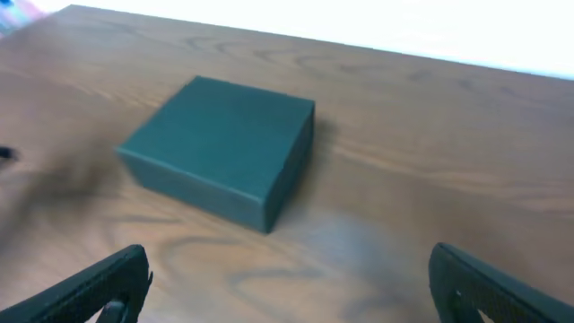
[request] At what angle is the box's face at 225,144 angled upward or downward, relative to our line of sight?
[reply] up by 44°
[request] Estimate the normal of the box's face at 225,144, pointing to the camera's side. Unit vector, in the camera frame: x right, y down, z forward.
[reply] (0.00, -0.65, -0.76)
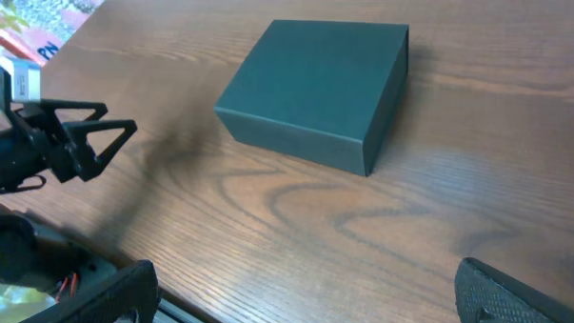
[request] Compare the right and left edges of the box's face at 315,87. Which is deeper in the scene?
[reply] left
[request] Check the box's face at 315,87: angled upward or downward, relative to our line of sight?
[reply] up
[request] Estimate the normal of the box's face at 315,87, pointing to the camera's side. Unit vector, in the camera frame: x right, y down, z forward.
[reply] (-0.30, -0.49, -0.82)
